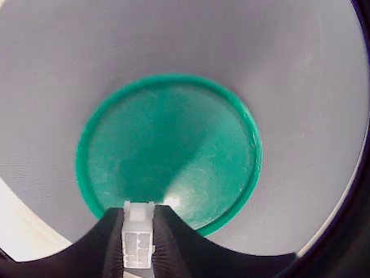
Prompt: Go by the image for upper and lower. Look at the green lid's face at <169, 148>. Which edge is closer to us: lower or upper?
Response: upper

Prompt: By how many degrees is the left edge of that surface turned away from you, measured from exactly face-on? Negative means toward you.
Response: -2

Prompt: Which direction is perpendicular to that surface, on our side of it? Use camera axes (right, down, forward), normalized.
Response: (0.11, 0.18, -0.98)

